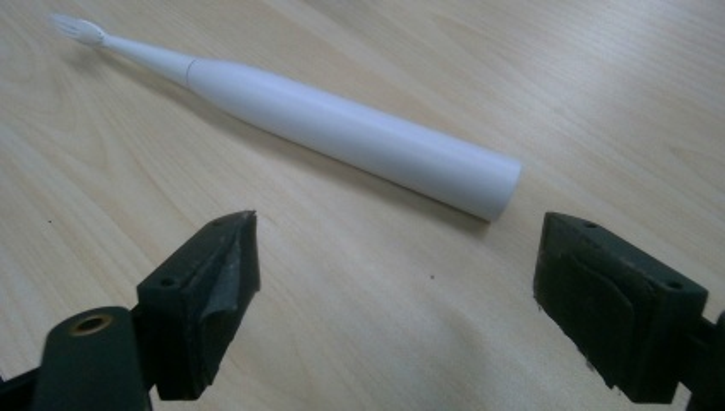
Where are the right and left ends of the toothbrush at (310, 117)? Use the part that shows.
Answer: (511, 195) and (52, 17)
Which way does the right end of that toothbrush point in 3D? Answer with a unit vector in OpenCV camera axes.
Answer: [0.89, 0.39, -0.22]
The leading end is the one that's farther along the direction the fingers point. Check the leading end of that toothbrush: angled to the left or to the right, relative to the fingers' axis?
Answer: left
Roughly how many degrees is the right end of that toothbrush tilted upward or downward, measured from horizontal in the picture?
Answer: 21 deg down
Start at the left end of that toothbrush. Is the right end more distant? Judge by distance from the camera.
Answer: no
